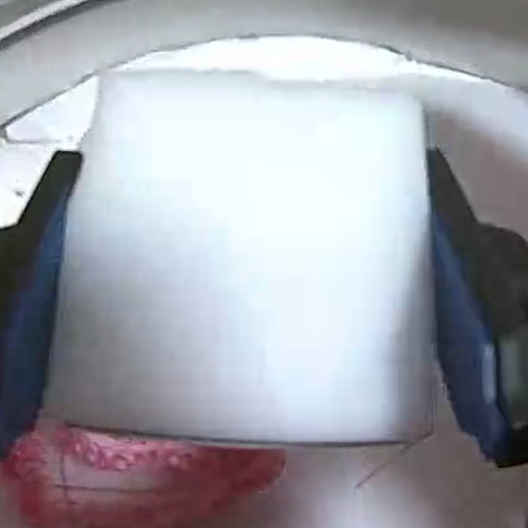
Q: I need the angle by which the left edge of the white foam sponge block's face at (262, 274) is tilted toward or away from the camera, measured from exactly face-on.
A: toward the camera by 6°
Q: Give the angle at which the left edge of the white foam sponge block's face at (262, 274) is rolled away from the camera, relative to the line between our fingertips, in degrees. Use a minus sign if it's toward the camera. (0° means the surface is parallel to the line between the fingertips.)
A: -4
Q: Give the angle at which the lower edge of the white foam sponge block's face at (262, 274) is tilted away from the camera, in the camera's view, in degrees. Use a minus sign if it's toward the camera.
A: -10
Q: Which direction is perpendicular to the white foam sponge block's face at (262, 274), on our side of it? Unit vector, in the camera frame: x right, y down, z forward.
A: [0.11, -0.18, -0.98]
